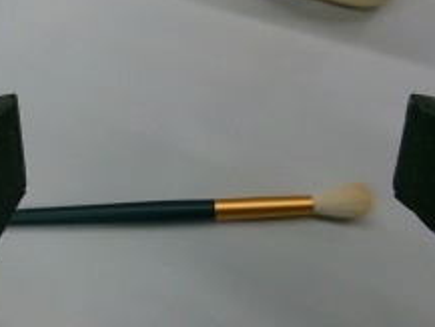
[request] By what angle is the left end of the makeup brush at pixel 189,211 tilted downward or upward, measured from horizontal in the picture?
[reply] 2 deg down
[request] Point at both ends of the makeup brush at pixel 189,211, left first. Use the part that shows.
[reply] 11,217 and 373,203
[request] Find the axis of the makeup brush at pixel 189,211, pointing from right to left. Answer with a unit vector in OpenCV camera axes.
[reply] x=-1.00, y=0.05, z=-0.02
